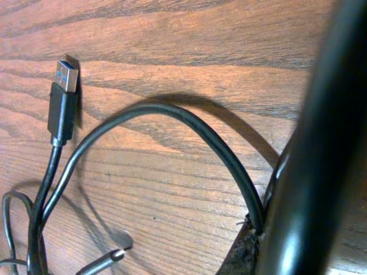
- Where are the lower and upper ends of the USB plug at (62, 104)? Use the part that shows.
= (58, 146) and (67, 61)
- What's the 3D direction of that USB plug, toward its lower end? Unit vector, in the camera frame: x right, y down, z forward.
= [-0.25, 0.88, 0.41]
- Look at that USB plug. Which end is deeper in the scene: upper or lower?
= The lower end
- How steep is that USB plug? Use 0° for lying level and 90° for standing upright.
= 8 degrees
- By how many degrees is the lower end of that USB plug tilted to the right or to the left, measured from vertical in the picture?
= 6 degrees to the left
